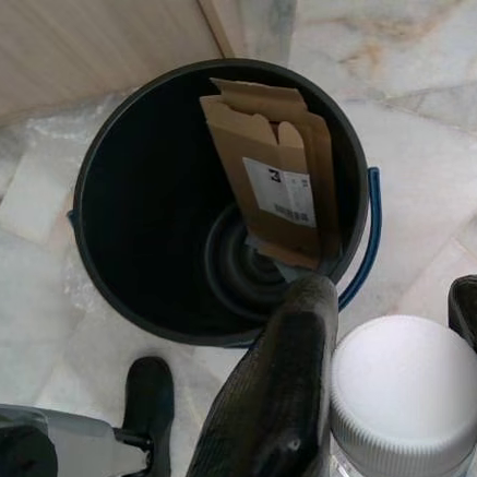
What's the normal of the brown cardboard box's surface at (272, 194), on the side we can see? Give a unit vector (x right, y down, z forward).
x=-0.54, y=0.76, z=-0.37
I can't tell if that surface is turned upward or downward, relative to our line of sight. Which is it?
down
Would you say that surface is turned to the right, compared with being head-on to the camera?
no
